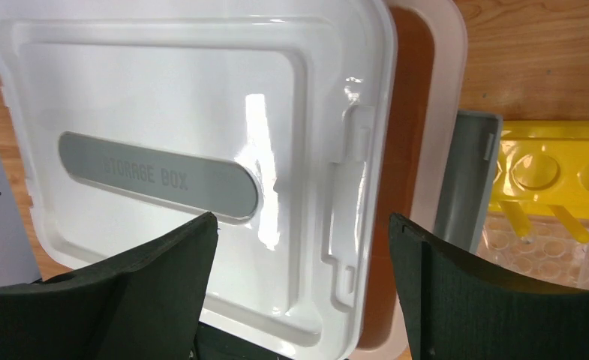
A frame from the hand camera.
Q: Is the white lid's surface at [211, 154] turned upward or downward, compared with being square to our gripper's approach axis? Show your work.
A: Normal (right, down, forward): [-0.42, 0.28, -0.86]
Fingers: [0.04, -0.77, 0.64]
Result: Up.
